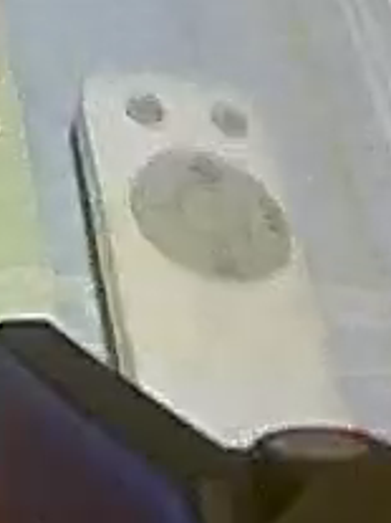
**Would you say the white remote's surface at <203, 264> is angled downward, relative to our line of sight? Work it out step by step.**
Normal (right, down, forward): [0.38, -0.64, -0.67]
Result: Nope.

